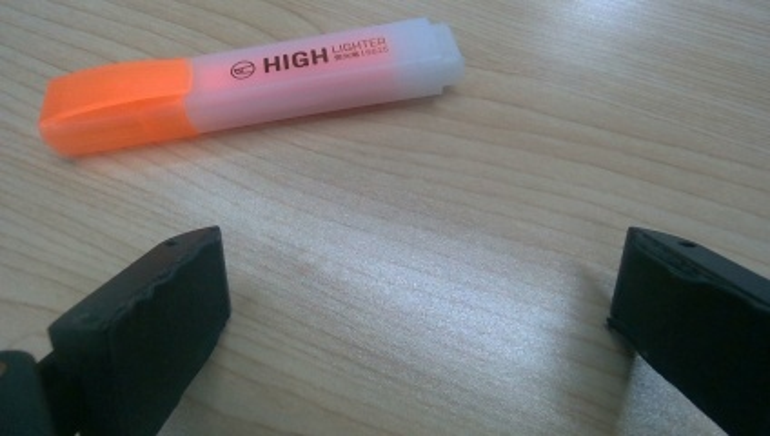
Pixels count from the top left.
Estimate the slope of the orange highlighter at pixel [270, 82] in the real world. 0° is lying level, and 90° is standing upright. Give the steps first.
Ends: right [462, 50]; left [35, 121]
Axis, left to right (right, down, forward): [0.98, -0.20, 0.09]
Up: [0.00, -0.44, -0.90]
Result: 0°
